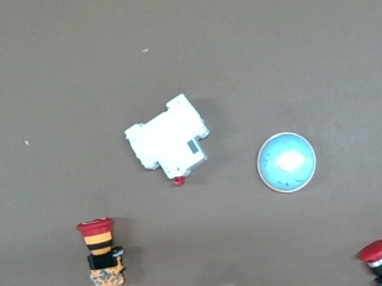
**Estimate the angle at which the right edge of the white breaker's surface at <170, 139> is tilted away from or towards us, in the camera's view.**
Towards by 11°

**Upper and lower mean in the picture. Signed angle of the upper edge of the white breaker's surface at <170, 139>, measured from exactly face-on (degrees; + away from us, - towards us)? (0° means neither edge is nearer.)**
5

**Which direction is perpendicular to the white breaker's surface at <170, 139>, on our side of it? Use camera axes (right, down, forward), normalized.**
x=-0.14, y=-0.08, z=-0.99

